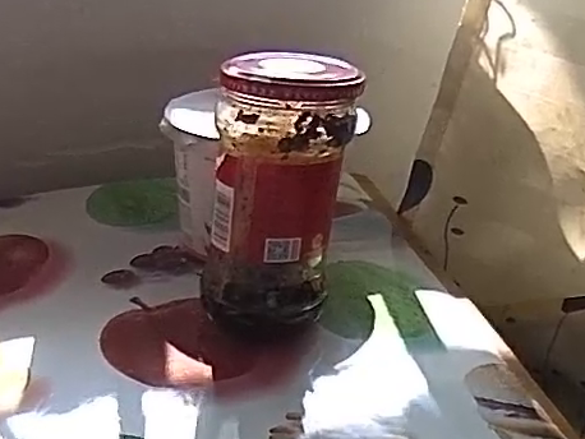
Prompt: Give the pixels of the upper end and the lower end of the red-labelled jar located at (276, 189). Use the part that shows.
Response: (296, 52) and (262, 329)

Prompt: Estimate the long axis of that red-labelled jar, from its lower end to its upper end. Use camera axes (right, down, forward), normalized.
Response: x=0.09, y=-0.91, z=-0.40

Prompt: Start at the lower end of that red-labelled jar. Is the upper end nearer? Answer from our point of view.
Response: yes

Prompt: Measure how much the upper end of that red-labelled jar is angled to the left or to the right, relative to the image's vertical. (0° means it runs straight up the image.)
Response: 7 degrees right

